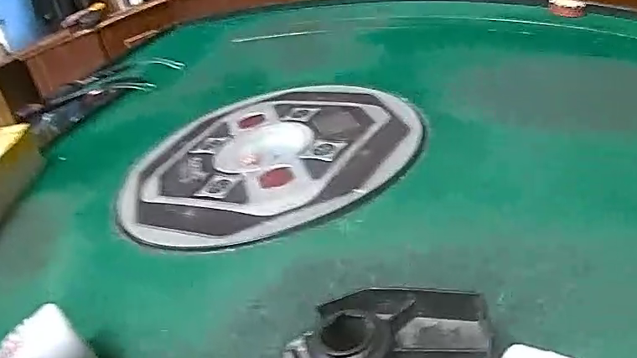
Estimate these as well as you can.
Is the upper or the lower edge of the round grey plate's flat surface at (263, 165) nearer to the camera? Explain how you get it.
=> Normal (right, down, forward): (-0.20, -0.84, -0.50)
Result: the lower edge
